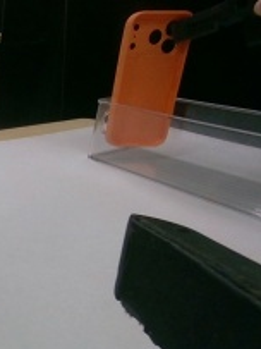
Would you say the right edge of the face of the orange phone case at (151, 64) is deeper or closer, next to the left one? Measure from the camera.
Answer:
Deeper.
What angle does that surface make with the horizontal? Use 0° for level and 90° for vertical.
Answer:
83 degrees.
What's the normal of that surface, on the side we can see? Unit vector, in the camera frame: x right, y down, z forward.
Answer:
(0.40, 0.28, -0.87)
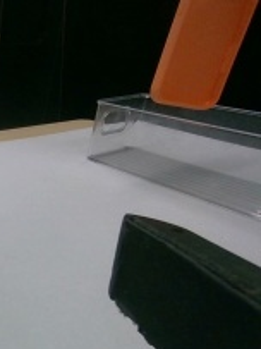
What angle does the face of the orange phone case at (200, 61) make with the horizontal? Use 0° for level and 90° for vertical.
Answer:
85 degrees.
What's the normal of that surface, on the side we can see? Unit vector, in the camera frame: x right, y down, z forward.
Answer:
(0.06, 0.27, -0.96)
